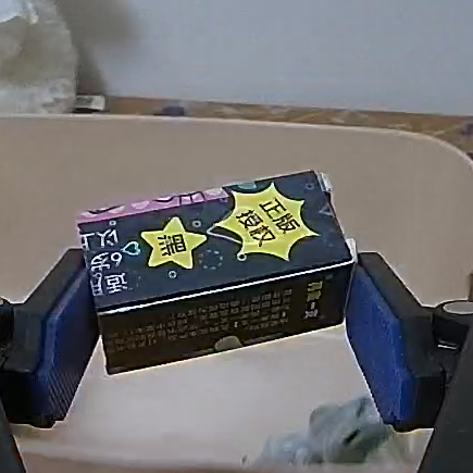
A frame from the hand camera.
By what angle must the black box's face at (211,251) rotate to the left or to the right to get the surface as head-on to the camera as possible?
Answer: Turn it 3 deg right.
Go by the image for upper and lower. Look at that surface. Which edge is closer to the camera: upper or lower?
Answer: Lower.
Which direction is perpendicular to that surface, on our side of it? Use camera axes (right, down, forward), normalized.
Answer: [-0.02, -0.61, -0.80]
